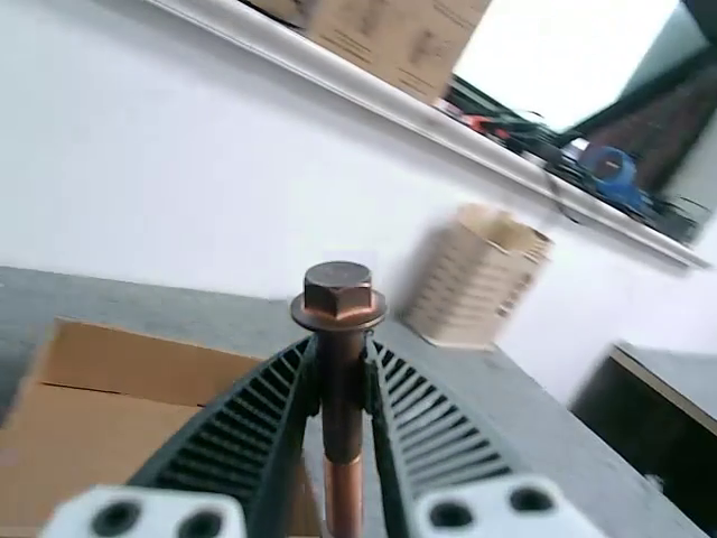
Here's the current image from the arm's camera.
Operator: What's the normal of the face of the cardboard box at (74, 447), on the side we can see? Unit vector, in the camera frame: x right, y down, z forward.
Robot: [0.43, -0.85, -0.30]
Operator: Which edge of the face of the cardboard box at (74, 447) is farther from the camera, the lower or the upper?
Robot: the upper edge
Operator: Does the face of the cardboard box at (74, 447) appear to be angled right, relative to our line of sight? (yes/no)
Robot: yes
